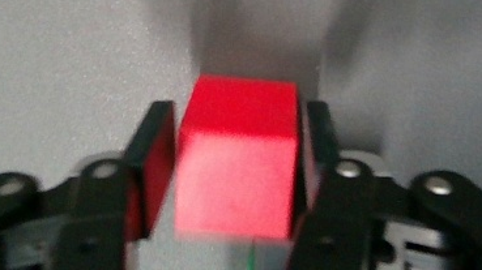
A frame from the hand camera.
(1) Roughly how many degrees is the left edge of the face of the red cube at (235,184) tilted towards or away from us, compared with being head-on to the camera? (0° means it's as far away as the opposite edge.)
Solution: Towards by 1°
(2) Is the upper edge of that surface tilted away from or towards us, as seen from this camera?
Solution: Towards
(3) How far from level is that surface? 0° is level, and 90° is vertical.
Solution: 13°
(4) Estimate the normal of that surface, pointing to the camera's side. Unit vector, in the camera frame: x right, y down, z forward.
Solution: x=0.02, y=0.35, z=-0.94
